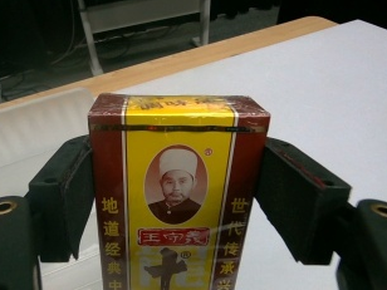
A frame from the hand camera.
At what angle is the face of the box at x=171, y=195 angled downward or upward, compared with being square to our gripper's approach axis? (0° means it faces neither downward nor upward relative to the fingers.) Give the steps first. Normal (right, down, forward): [0.15, 0.37, -0.92]
Fingers: [-0.15, -0.32, 0.93]
Result: downward by 3°
